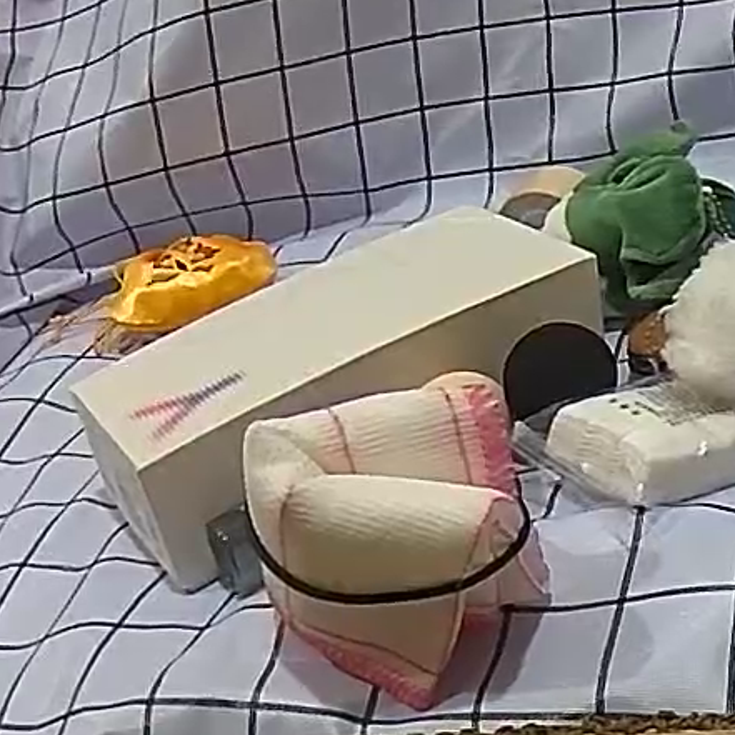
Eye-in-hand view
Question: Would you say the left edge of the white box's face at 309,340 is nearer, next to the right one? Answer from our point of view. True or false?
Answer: false

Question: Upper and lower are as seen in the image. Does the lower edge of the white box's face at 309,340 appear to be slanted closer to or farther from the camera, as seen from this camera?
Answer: closer

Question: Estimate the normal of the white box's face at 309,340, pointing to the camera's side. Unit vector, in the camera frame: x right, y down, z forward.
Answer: (-0.22, -0.86, -0.46)

